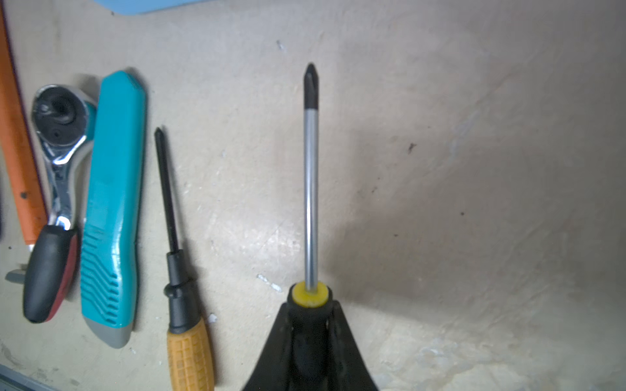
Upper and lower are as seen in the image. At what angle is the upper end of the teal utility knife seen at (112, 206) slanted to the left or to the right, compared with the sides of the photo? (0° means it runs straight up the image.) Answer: 4 degrees to the right
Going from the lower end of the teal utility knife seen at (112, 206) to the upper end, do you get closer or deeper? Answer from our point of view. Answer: closer
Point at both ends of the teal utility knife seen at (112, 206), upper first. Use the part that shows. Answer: (123, 71) and (101, 353)
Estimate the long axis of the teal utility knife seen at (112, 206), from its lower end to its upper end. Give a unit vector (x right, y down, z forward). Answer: x=0.24, y=-0.96, z=-0.18
